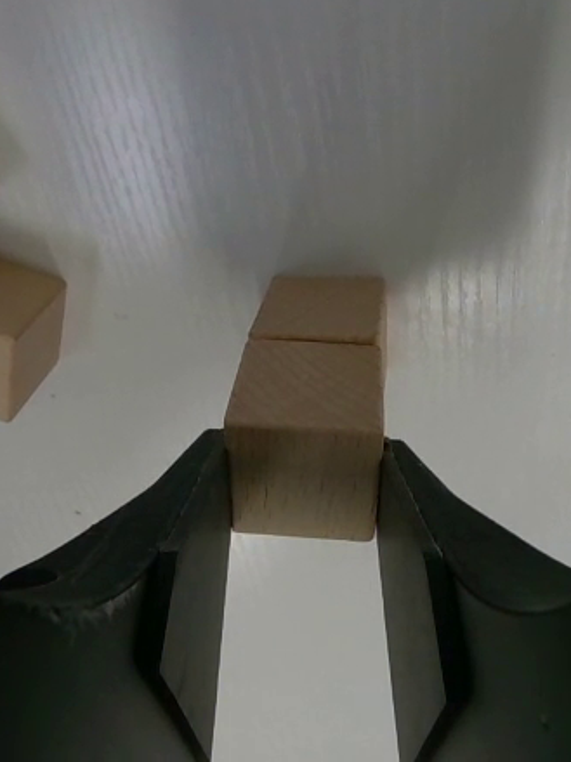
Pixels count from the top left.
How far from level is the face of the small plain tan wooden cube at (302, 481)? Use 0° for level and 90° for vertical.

8 degrees

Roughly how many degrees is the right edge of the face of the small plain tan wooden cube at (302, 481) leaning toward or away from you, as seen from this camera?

5 degrees toward me

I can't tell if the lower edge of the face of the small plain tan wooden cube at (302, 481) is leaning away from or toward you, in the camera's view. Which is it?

away from me

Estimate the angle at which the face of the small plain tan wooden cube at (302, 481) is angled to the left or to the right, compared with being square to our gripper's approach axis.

4 degrees to the left

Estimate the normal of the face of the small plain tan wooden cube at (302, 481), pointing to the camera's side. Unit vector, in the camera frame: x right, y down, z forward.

x=-0.09, y=0.50, z=-0.86

